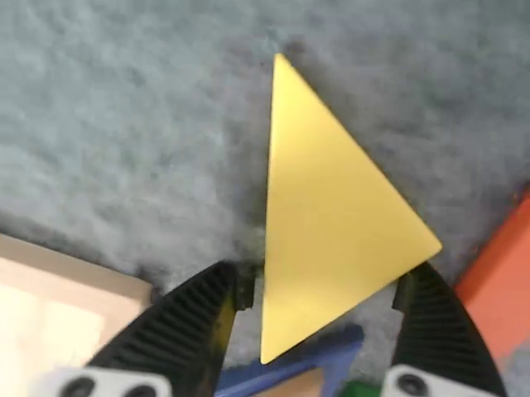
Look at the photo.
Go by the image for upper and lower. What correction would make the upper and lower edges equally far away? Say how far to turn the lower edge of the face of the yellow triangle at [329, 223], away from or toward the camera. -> turn it 29° toward the camera
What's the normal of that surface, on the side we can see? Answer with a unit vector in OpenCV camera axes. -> [-0.06, 0.42, -0.91]
